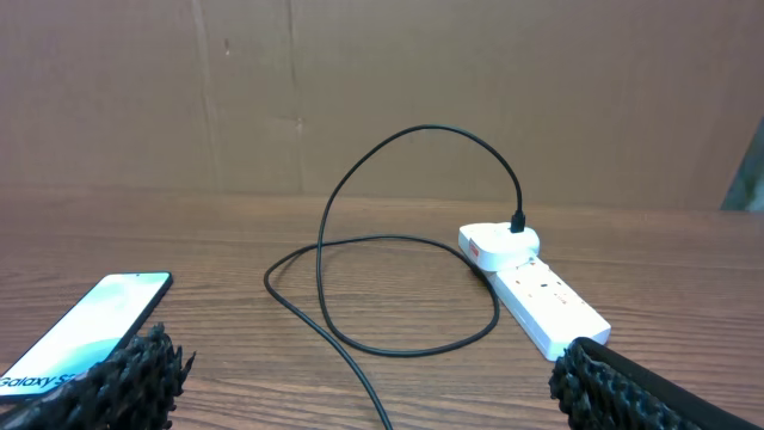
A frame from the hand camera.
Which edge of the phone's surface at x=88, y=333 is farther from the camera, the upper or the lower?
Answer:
Upper.
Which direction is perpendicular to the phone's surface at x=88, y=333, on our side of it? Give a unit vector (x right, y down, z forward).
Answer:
x=-0.02, y=-0.90, z=-0.44
